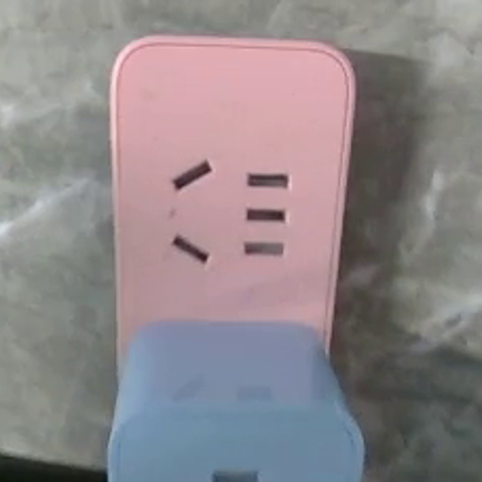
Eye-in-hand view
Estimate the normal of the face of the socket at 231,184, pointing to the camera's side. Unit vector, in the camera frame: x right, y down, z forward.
x=0.03, y=0.25, z=-0.97
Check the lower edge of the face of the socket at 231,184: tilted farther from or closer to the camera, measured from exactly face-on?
farther from the camera
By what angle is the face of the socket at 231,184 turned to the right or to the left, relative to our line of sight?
to the right by 1 degree
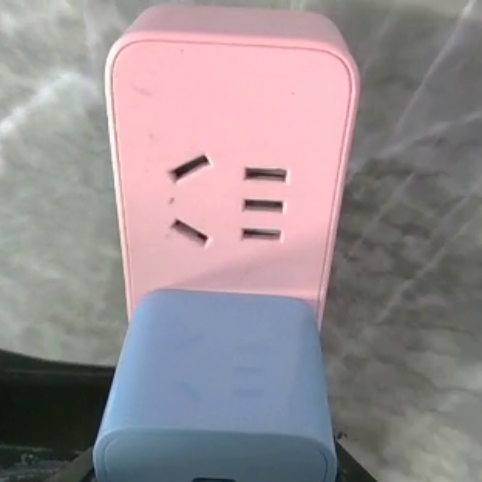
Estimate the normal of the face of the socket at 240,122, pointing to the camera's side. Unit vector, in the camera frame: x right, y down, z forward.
x=-0.03, y=0.51, z=-0.86
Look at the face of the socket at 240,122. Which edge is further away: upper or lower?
the lower edge
